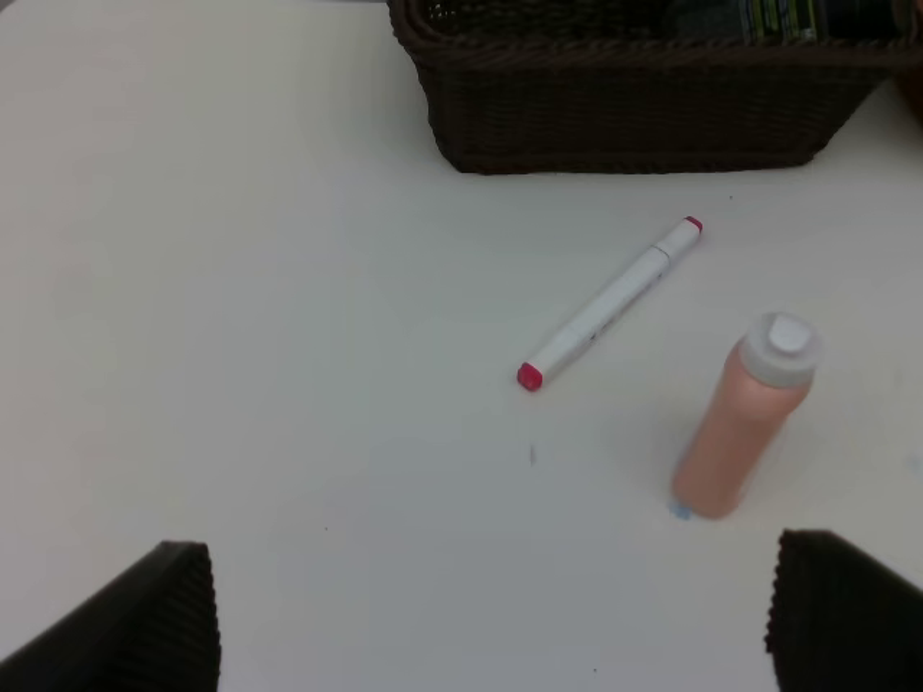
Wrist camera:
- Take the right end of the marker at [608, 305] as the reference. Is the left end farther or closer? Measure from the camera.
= closer
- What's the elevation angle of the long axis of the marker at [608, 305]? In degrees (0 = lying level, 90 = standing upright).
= 0°
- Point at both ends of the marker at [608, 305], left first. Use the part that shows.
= [522, 384] and [700, 222]
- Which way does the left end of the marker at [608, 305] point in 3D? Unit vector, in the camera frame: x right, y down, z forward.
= [-0.68, 0.58, -0.45]
